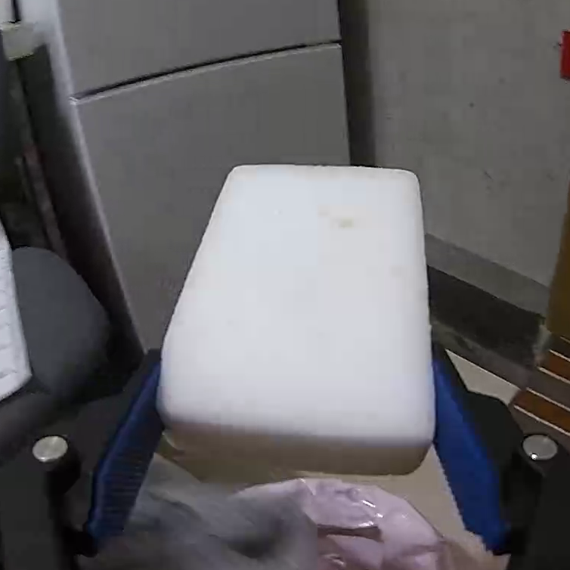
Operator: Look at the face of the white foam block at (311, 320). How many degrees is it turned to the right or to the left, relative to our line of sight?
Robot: 0 degrees.
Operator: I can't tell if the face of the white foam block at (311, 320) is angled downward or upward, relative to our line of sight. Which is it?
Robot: Up.
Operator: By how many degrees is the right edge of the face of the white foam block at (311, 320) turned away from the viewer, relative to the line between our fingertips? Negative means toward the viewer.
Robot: -2
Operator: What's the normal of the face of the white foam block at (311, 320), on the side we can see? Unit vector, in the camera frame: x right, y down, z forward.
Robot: x=-0.04, y=-0.65, z=-0.76
